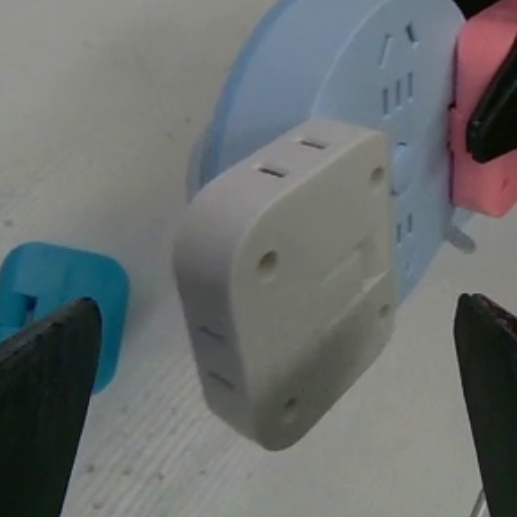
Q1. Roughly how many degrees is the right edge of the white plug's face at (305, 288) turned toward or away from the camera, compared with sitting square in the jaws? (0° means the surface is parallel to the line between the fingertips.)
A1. away by 51 degrees

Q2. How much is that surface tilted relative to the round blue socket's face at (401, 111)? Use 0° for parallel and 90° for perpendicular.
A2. 0 degrees

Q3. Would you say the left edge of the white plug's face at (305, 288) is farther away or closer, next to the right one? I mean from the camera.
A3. closer

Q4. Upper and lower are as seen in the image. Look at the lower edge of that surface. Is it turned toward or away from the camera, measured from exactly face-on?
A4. away

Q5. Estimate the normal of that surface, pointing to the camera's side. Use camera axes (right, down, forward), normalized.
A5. [0.74, 0.31, -0.60]

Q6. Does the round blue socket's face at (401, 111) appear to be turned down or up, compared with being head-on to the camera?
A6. down

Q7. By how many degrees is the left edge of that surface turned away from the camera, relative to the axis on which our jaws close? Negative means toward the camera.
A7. -51

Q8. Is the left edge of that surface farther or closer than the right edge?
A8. closer

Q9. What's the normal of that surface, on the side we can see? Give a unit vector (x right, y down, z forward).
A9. [0.74, 0.31, -0.60]

